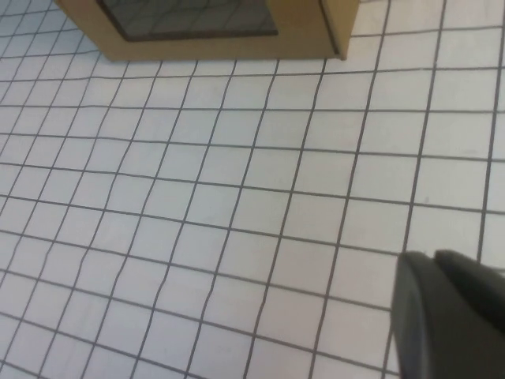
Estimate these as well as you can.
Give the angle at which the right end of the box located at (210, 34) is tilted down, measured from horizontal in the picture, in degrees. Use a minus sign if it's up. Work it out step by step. Ends: right (355, 36); left (58, 32)
Result: 1
